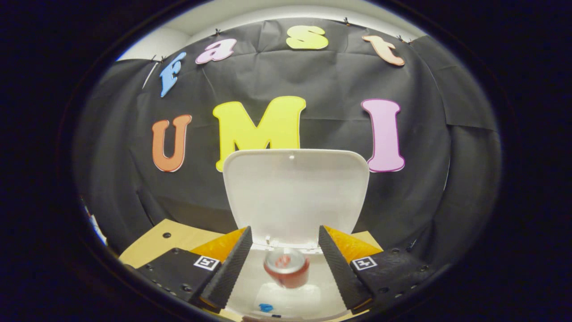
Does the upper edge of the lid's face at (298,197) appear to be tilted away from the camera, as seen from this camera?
Nope
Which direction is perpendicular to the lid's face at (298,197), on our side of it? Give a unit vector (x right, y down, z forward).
(-0.13, 0.29, -0.95)
